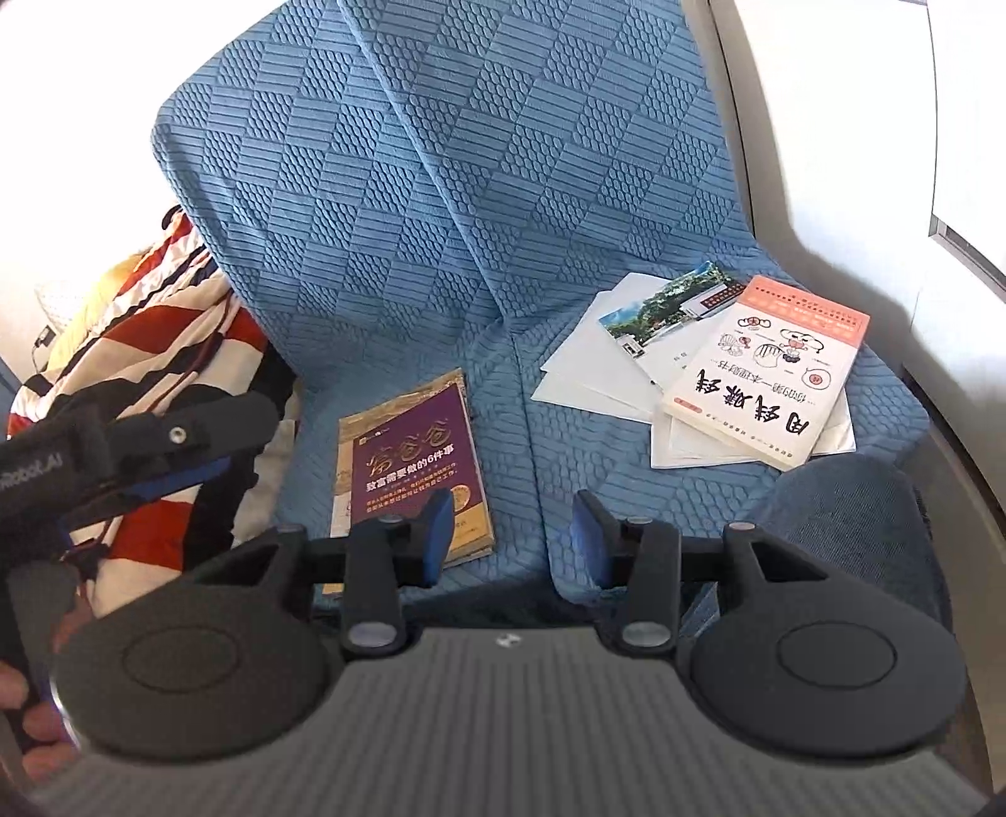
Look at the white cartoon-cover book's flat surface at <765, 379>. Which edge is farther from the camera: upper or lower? Upper
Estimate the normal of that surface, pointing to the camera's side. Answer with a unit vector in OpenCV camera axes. (-0.44, -0.61, -0.67)
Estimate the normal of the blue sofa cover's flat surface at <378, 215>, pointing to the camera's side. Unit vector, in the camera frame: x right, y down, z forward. (-0.07, 0.63, -0.77)
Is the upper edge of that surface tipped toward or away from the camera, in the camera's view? Toward
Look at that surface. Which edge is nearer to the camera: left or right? Right
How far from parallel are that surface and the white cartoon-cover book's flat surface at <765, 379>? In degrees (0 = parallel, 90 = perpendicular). 81°
